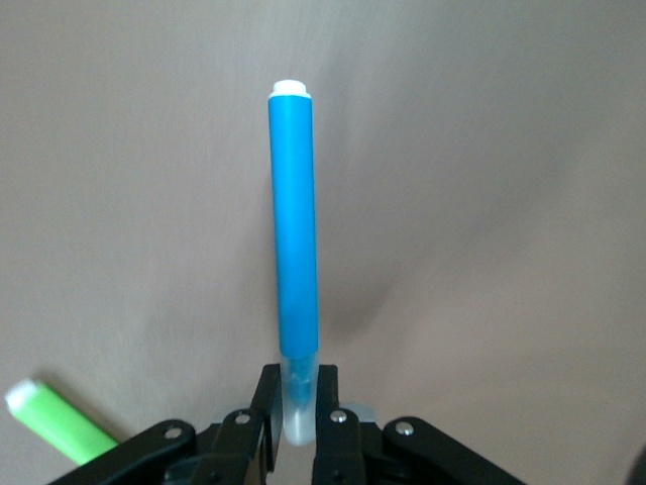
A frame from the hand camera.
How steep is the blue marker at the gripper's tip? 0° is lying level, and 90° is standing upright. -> 10°
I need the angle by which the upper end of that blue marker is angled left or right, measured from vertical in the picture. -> Left by 1°
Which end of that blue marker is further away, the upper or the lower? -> The lower end
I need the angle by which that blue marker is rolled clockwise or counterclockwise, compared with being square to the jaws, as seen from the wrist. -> 0°
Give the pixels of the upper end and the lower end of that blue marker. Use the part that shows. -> (x=291, y=80) and (x=301, y=445)
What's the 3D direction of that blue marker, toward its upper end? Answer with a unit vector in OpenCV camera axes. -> x=-0.01, y=-0.97, z=-0.25
